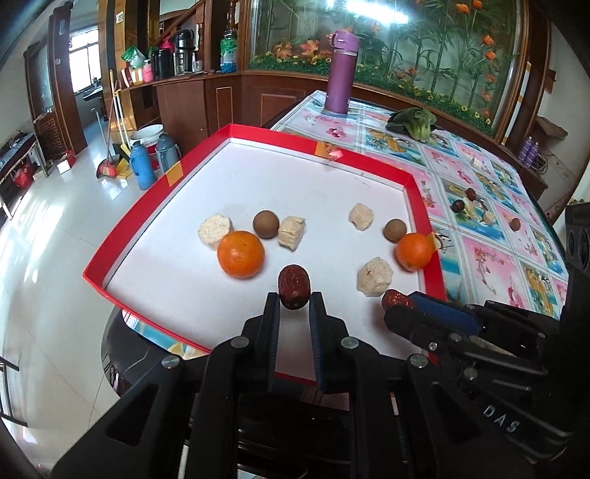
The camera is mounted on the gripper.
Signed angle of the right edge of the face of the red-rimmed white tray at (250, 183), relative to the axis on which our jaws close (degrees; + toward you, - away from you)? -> -7
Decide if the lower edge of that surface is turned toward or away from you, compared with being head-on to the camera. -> Toward.
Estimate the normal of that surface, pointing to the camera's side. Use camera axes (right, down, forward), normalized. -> (0.15, -0.65, -0.75)
